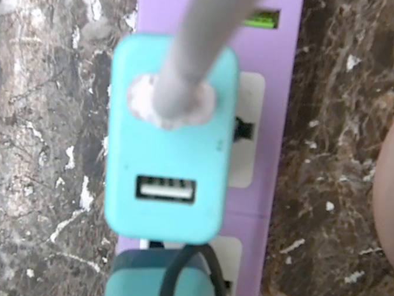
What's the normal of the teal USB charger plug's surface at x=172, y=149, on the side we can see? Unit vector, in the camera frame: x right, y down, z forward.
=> (0.04, 0.19, -0.98)
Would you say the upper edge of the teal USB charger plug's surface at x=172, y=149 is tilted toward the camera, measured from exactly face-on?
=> yes
